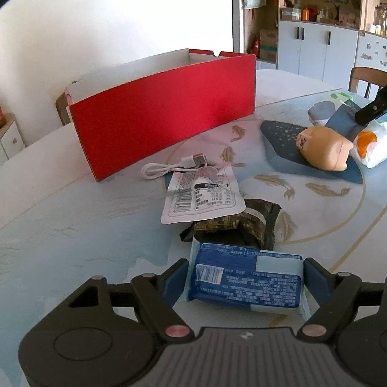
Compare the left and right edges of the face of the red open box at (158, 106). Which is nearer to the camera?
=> the left edge
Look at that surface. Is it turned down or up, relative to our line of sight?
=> down
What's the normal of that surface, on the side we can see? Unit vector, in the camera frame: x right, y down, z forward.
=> x=0.55, y=0.53, z=-0.65
